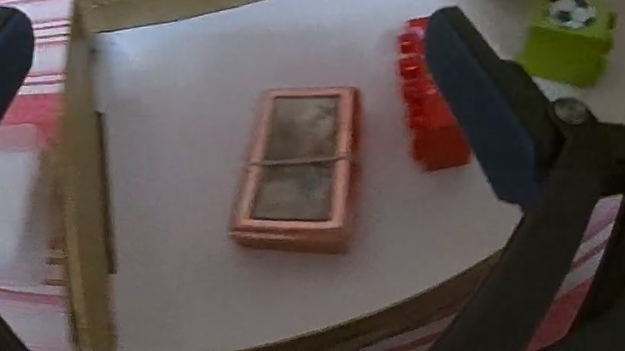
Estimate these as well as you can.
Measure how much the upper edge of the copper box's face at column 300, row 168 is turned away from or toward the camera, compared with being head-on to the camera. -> 32° away from the camera
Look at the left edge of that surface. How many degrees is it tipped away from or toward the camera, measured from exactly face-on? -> 8° away from the camera
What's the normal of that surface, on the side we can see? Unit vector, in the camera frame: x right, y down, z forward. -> x=-0.10, y=-0.51, z=-0.86
